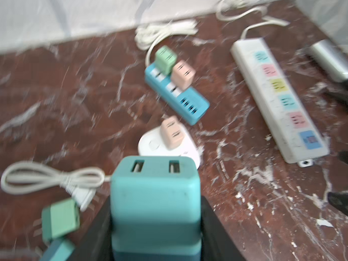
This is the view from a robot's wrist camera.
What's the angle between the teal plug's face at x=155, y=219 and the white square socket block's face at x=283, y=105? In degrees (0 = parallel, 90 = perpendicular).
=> 35°
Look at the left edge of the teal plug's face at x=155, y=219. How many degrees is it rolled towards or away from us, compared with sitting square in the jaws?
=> Away by 5°
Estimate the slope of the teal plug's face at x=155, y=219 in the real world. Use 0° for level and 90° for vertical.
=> 35°
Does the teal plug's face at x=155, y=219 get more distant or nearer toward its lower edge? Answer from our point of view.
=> More distant
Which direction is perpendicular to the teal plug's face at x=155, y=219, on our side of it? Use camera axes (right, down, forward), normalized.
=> [0.02, 0.22, -0.97]
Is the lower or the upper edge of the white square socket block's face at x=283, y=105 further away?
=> Upper
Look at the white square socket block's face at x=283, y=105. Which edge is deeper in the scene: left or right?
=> Right
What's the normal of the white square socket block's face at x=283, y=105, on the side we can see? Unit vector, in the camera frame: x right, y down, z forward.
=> [0.15, -0.36, -0.92]
